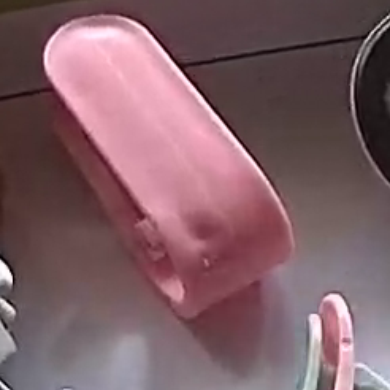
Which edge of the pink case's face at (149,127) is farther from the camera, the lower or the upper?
The upper edge

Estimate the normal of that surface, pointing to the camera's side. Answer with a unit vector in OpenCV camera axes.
x=0.01, y=-0.48, z=-0.88

